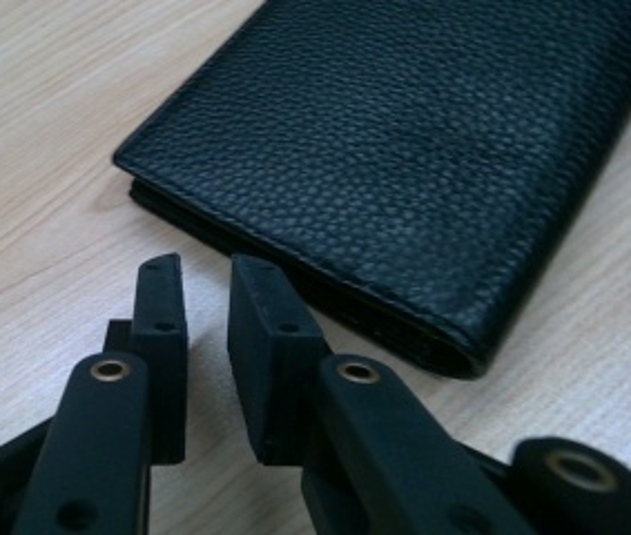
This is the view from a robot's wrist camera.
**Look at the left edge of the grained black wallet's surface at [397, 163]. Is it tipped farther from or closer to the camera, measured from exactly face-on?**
closer

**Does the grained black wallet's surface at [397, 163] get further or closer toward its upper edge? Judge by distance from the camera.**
further

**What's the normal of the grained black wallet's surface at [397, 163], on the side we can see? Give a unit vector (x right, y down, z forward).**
x=0.07, y=-0.48, z=-0.88

